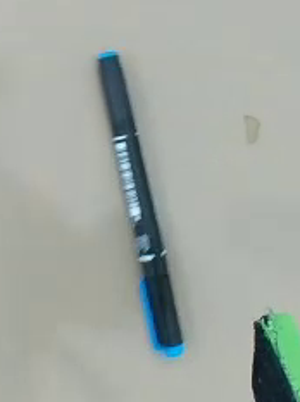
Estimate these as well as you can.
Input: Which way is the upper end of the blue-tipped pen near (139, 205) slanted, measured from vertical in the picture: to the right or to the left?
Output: To the left
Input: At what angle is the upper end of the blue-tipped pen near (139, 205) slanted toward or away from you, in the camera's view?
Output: Toward me by 7°
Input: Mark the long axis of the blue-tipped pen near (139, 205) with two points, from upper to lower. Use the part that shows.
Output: (106, 52) and (169, 358)
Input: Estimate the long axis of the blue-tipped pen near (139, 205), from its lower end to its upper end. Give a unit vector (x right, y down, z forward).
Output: (-0.20, -0.97, -0.12)
